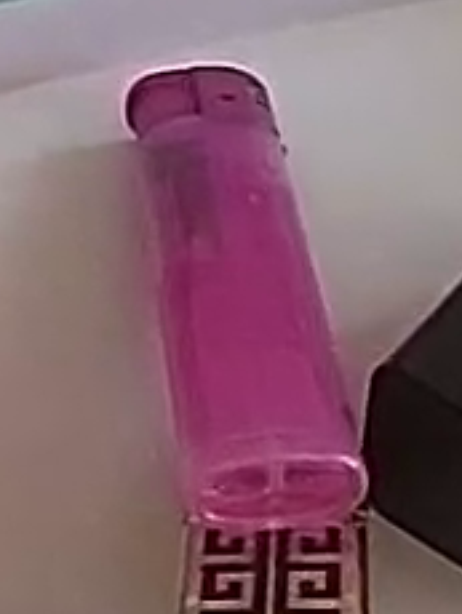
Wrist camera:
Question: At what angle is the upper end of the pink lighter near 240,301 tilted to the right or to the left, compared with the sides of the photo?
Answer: 11° to the left

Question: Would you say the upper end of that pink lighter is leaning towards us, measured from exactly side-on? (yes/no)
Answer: no

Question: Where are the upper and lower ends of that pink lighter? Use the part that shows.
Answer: 191,64 and 287,539

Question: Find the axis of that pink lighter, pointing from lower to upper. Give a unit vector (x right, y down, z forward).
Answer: [-0.12, -0.63, 0.76]

